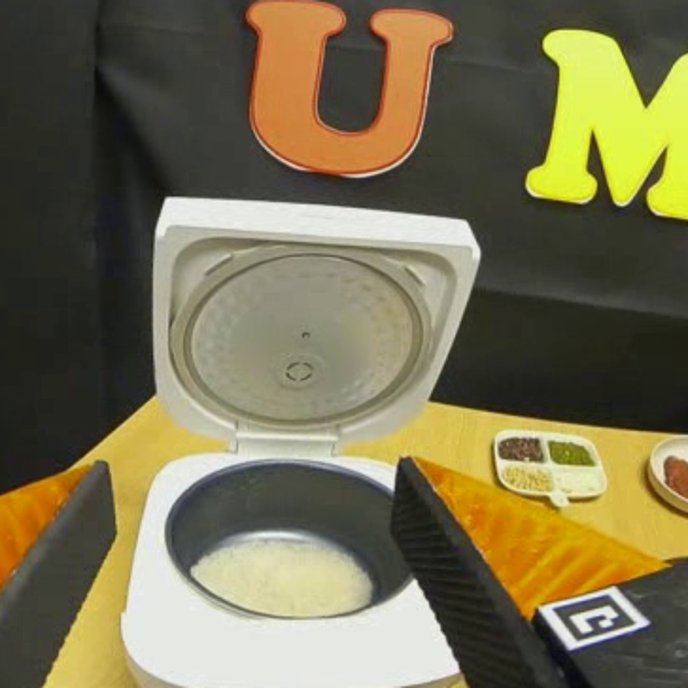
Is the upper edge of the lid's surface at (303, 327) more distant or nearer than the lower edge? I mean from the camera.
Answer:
Nearer.
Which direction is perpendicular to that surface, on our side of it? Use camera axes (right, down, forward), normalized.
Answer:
(0.13, 0.63, -0.77)
